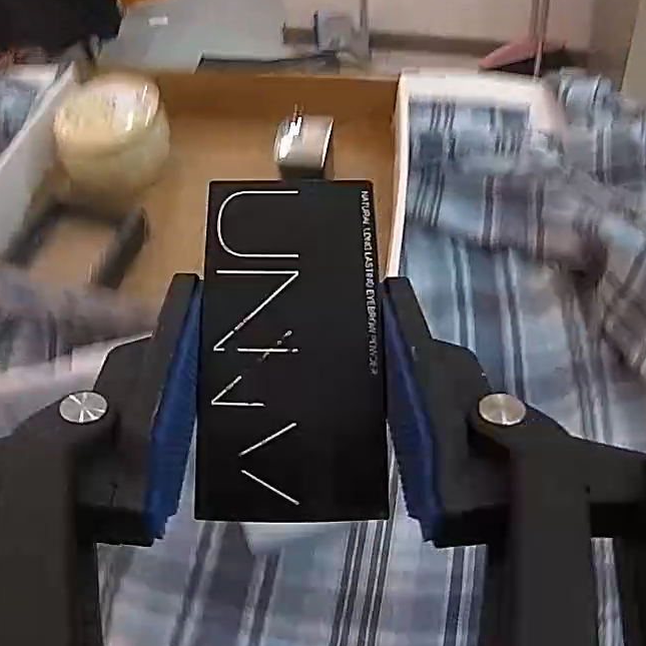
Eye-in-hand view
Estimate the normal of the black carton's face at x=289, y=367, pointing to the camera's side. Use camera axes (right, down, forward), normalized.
x=0.05, y=-0.23, z=-0.97
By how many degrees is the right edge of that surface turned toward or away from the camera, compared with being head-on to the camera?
0 degrees.
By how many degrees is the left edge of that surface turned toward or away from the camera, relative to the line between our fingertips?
1 degree away from the camera.
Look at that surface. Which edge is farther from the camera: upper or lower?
The upper edge.
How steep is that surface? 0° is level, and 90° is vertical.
20 degrees.
